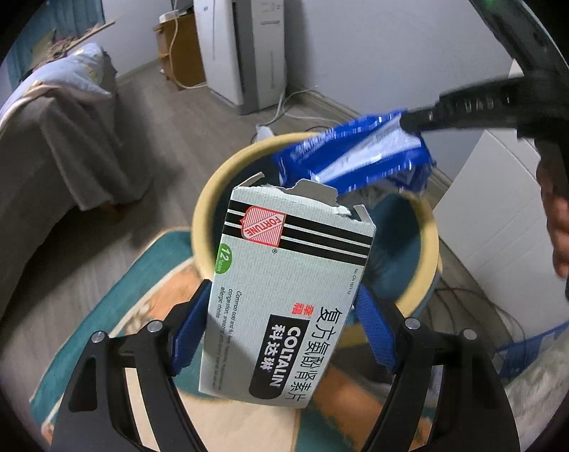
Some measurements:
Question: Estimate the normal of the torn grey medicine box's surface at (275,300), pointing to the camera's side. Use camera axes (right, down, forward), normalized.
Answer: (0.11, 0.07, -0.99)

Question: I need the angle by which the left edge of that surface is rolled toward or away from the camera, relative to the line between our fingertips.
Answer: toward by 5°

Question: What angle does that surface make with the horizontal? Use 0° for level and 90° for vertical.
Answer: 37°

